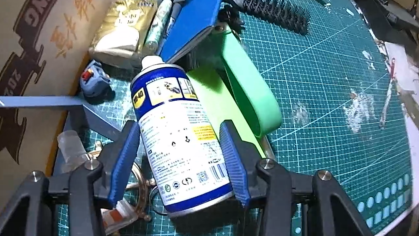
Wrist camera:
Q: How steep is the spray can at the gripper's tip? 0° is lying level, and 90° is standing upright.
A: 2 deg.
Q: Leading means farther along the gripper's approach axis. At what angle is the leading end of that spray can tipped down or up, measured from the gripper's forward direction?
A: 41 deg up.
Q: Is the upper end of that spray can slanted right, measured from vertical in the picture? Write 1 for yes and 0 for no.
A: 0
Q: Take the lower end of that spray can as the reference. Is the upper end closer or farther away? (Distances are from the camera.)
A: Farther away.
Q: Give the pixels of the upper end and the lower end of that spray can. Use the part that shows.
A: (152, 54) and (201, 209)
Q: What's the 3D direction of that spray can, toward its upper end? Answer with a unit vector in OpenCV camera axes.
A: x=-0.35, y=-0.88, z=0.31
